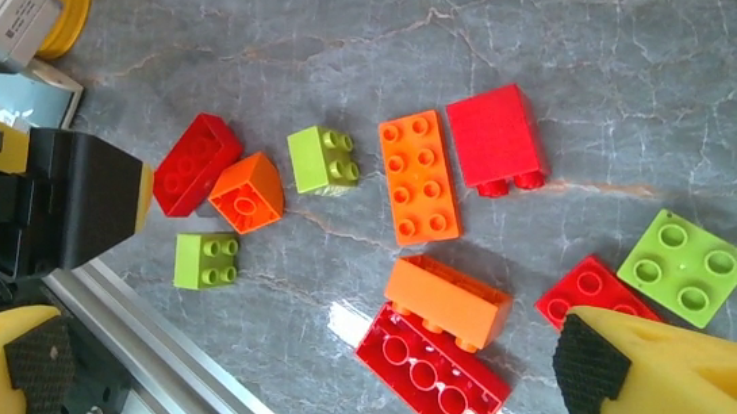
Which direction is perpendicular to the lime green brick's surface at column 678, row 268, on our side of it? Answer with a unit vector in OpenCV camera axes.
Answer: [-0.45, -0.04, -0.89]
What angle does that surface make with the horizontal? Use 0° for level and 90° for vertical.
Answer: 1°
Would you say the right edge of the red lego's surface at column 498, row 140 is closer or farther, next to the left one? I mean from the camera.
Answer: closer
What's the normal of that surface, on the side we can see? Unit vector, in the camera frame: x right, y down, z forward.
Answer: [-0.45, -0.02, -0.89]
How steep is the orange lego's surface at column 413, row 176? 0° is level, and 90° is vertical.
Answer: 2°
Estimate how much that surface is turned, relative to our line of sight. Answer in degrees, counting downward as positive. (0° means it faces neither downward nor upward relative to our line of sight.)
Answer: -5
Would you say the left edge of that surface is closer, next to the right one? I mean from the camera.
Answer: no
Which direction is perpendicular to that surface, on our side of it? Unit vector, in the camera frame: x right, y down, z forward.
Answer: [-0.42, -0.03, -0.91]
